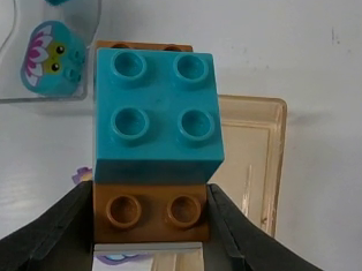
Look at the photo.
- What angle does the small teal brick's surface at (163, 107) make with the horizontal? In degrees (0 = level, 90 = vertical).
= 27 degrees
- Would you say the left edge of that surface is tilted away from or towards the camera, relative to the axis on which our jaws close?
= Towards the camera
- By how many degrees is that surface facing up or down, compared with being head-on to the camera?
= Up by 28 degrees
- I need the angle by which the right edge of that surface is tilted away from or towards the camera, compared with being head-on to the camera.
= Away from the camera by 10 degrees
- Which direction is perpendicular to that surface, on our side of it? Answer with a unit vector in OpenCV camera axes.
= x=0.19, y=-0.41, z=-0.89
